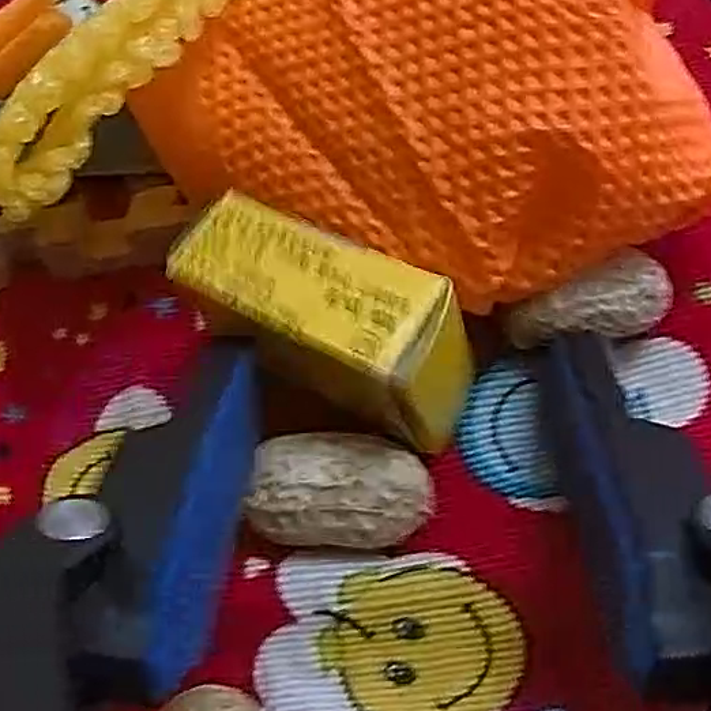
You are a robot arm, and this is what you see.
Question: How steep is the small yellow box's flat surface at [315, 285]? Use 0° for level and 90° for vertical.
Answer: 1°.

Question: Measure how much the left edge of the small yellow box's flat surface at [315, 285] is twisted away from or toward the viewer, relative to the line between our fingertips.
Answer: Away from the viewer by 13°.

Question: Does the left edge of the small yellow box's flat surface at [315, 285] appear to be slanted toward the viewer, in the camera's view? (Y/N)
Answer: N

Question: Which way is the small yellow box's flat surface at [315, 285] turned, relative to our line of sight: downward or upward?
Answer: Upward.

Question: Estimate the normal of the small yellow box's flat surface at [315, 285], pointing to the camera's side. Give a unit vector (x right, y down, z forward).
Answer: x=-0.27, y=-0.40, z=-0.87

